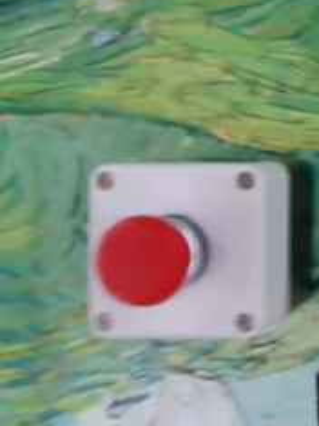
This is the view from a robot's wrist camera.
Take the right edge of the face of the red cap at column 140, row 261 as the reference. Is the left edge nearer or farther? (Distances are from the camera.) farther
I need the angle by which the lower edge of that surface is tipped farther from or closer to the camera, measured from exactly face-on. 6 degrees farther
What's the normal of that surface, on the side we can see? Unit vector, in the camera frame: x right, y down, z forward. [-0.36, 0.05, -0.93]
